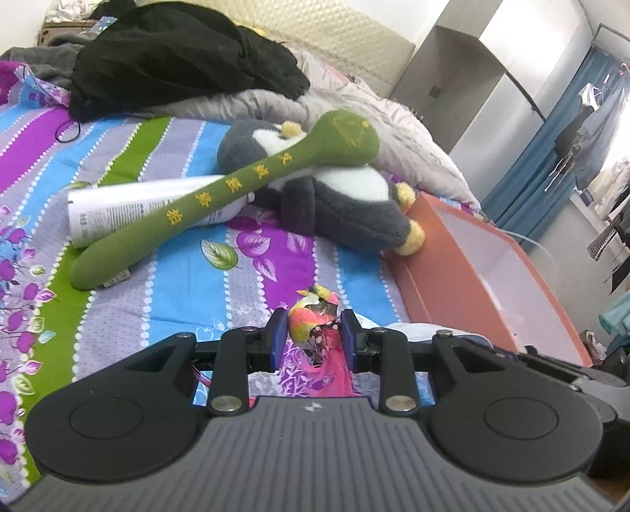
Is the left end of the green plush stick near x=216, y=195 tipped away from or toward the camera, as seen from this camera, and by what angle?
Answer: 29 degrees toward the camera
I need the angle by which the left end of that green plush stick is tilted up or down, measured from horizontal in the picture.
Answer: 28 degrees down
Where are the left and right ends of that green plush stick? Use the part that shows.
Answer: x=71, y=284 and x=372, y=124
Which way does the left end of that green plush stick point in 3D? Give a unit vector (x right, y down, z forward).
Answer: x=-0.69, y=0.52, z=-0.51
